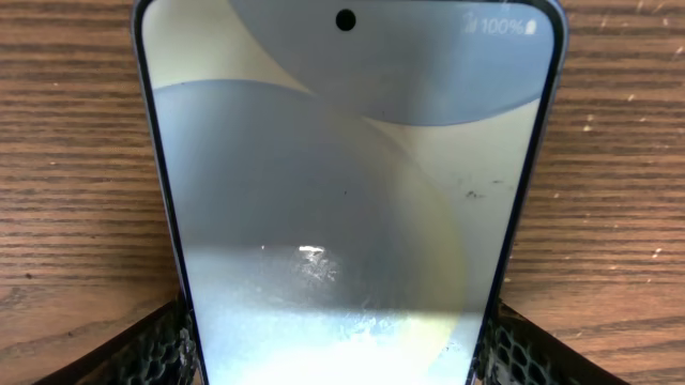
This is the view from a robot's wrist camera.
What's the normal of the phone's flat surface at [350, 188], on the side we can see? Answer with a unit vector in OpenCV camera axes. x=-0.04, y=0.41, z=-0.91
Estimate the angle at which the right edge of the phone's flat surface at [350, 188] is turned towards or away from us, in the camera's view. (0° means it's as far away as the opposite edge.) towards by 1 degree
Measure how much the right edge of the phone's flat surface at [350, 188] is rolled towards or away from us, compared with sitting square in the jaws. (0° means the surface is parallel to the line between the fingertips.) towards by 2 degrees
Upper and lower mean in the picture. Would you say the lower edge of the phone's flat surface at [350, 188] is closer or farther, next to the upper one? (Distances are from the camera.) farther
